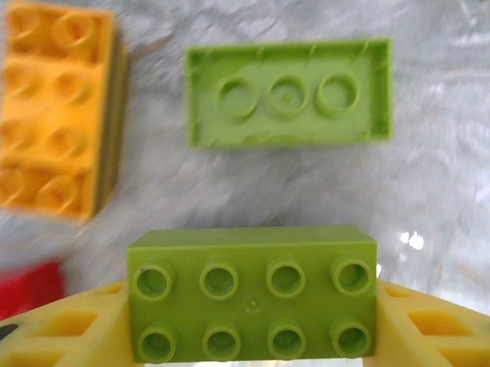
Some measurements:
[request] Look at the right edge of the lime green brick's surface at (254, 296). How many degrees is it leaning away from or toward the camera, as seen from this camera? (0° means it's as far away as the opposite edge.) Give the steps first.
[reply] Normal (right, down, forward): (-0.03, 0.03, -1.00)
Result: 0°
